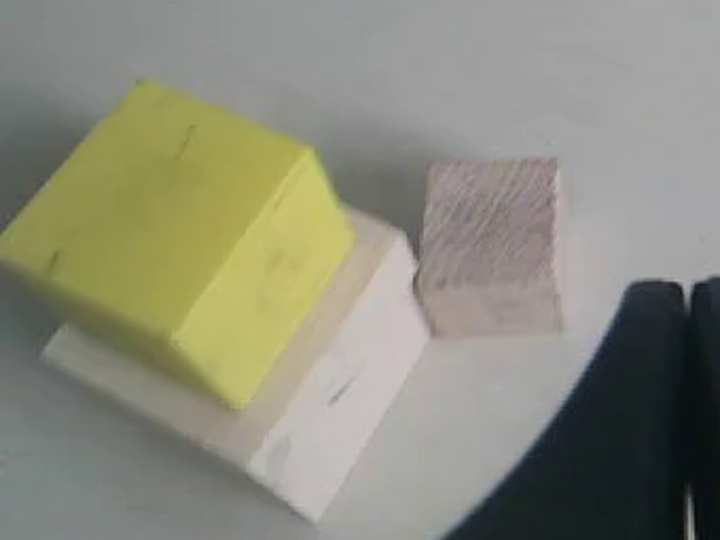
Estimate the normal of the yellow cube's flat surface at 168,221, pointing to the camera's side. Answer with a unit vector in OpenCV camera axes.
x=-0.25, y=-0.42, z=-0.87

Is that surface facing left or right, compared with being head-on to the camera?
left

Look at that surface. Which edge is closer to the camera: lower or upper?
lower

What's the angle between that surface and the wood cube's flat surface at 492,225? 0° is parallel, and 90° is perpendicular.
3°

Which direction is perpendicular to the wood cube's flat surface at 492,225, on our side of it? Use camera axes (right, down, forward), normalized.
x=-0.27, y=-0.39, z=-0.88

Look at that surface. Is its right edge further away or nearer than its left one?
nearer

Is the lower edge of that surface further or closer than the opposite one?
closer

